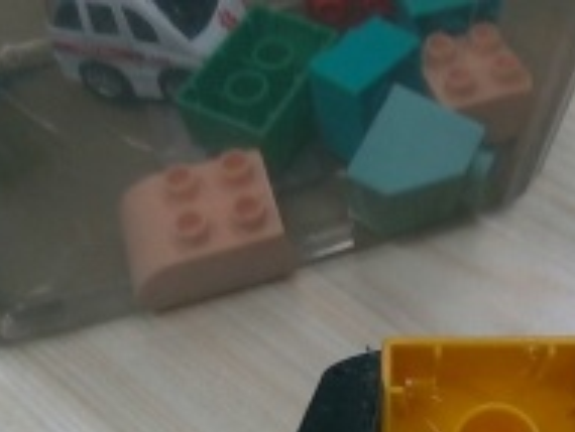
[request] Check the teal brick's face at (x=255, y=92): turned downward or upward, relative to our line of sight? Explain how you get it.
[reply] Normal (right, down, forward): x=0.25, y=0.82, z=-0.52
Result: down
